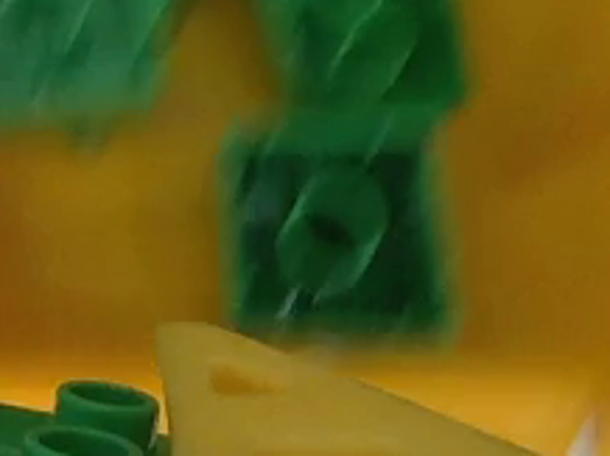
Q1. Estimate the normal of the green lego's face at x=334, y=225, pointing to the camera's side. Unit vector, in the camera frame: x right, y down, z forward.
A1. [0.14, -0.08, -0.99]

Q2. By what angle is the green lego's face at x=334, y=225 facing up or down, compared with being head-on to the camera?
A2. Up by 5°.

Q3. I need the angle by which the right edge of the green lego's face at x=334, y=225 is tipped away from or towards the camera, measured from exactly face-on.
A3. Away from the camera by 9°.

